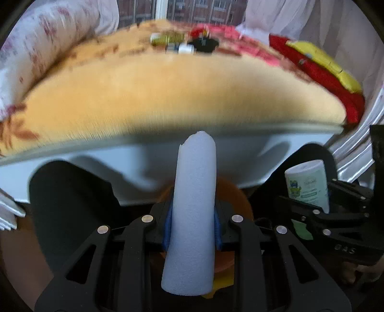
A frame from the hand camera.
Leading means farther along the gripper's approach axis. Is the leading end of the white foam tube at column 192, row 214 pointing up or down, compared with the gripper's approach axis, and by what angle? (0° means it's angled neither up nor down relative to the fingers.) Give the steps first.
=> Ends: upper column 198, row 131; lower column 186, row 295
Axis, lower to upper (right, down, forward): [0.07, -0.82, 0.57]
Fingers: [0.00, -0.26, 0.96]
Result: 40° up
